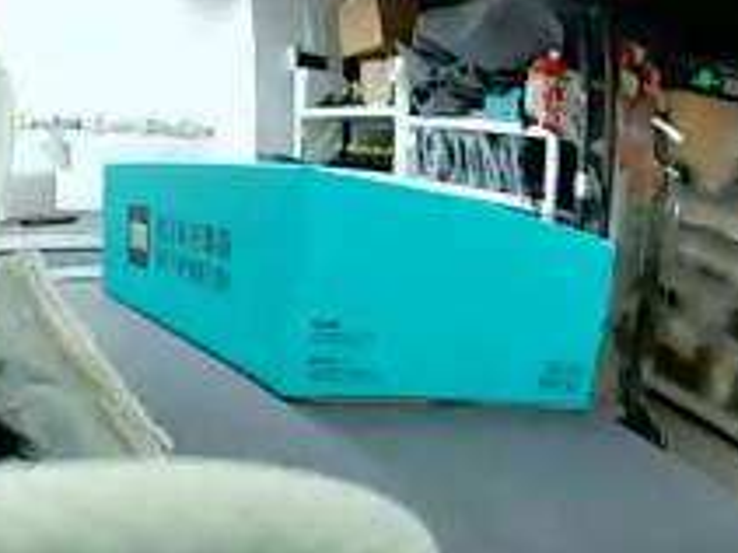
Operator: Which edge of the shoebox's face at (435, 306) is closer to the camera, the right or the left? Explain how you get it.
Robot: Normal (right, down, forward): x=0.58, y=0.18, z=-0.79
Result: Left
